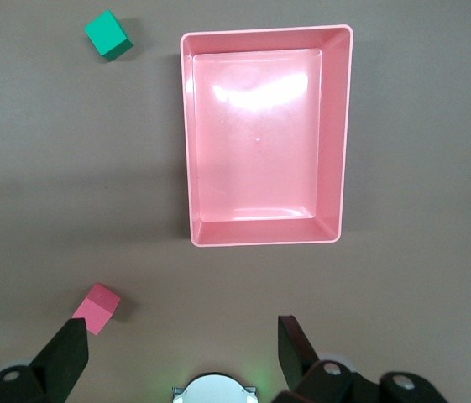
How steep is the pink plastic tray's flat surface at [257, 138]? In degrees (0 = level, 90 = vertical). 1 degree
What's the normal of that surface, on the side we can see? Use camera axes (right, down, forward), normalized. x=0.05, y=0.27, z=-0.96
